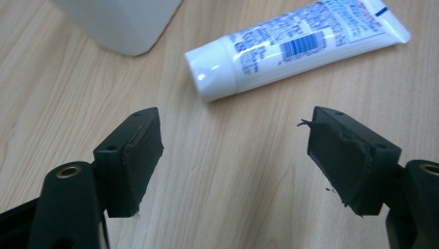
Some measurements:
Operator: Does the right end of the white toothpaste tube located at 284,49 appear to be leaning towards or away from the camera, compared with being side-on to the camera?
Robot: Away from the camera
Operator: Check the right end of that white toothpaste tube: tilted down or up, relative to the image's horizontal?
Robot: Up
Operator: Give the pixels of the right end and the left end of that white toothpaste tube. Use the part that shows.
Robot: 408,9 and 192,78
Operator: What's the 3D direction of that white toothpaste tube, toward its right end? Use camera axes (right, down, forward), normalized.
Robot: (0.94, -0.32, 0.09)
